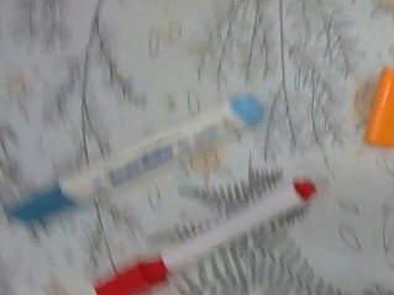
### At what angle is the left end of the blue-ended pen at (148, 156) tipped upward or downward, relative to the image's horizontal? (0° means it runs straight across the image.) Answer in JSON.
{"direction": "down", "degrees": 26}

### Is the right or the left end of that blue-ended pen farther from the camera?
Left

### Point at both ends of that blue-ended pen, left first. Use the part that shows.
(12, 221) and (259, 102)

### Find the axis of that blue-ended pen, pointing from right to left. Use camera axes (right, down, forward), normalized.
x=-0.73, y=0.43, z=0.54

